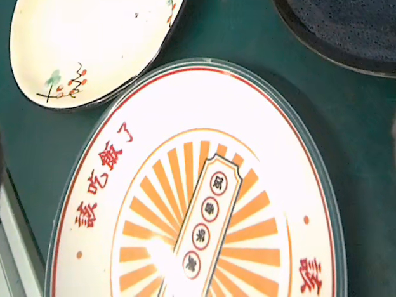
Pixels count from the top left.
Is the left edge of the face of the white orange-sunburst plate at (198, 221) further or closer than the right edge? Further.
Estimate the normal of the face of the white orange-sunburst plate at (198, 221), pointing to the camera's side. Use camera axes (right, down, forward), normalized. [-0.47, -0.21, -0.86]
